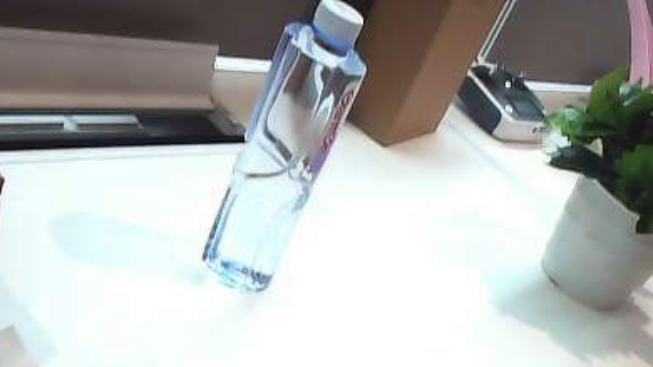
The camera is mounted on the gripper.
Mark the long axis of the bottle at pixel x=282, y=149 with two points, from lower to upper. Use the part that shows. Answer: x=228, y=284 and x=342, y=2
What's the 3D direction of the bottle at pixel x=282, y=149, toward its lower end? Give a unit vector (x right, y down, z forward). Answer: [-0.40, 0.81, 0.43]
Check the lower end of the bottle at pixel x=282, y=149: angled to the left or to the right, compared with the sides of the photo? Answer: Left.
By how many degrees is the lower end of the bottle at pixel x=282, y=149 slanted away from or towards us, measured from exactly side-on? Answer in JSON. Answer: {"direction": "away", "degrees": 25}
